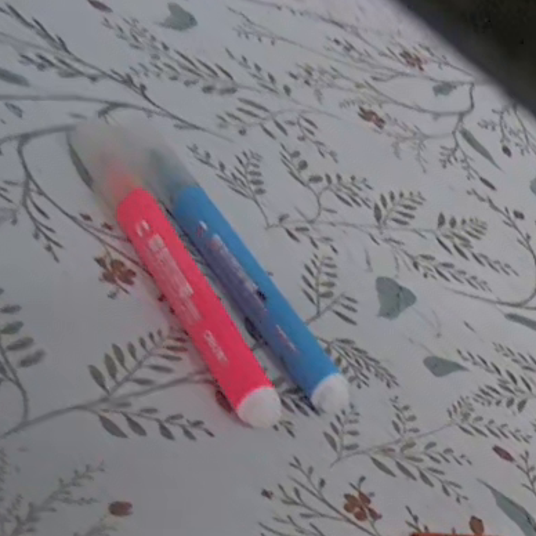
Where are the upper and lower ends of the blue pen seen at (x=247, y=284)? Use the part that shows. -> (x=141, y=140) and (x=338, y=408)
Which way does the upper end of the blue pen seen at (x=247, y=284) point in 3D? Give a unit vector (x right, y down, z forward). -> (-0.47, -0.62, 0.63)
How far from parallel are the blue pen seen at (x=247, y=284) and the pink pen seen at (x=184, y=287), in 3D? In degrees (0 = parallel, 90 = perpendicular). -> 5°
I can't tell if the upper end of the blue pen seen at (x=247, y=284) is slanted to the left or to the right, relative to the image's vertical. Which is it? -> Left
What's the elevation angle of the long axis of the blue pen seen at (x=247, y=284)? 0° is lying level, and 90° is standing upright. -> 0°
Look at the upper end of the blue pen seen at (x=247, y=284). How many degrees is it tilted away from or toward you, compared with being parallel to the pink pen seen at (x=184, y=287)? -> 4° toward
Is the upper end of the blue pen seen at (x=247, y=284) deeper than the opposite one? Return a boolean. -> True
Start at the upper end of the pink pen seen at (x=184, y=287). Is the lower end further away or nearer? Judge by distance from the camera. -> Nearer
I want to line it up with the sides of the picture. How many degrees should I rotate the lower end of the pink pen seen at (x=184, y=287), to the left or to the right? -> Turn it 32° left
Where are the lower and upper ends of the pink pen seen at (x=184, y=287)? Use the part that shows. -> (x=272, y=426) and (x=80, y=125)
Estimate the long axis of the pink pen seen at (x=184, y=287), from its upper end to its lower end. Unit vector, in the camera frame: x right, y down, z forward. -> (0.40, 0.61, -0.69)
